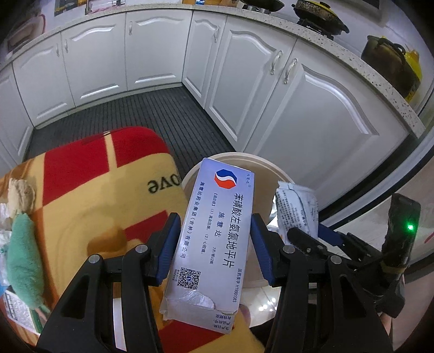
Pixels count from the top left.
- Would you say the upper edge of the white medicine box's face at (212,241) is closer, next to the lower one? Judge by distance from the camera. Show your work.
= Normal (right, down, forward): (0.18, -0.52, -0.83)
Result: No
